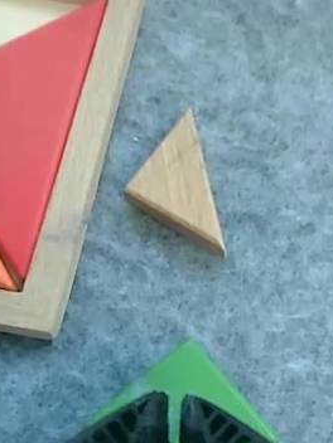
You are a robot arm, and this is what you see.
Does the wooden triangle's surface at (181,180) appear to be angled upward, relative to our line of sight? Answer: Yes.
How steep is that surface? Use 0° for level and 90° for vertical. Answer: 2°.
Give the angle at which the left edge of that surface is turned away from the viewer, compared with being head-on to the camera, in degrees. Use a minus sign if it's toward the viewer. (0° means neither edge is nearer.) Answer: 0
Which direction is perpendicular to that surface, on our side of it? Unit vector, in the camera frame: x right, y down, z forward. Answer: x=-0.03, y=-0.42, z=-0.91
